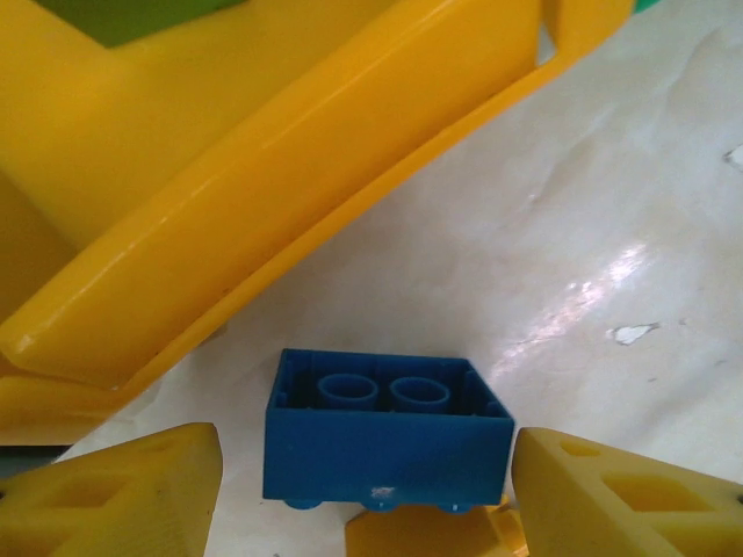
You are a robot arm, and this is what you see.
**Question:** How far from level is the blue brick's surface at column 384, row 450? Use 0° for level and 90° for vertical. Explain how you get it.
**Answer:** Normal (right, down, forward): [0.08, 0.09, -0.99]
Up: [0.11, 0.23, -0.97]
Result: 9°.

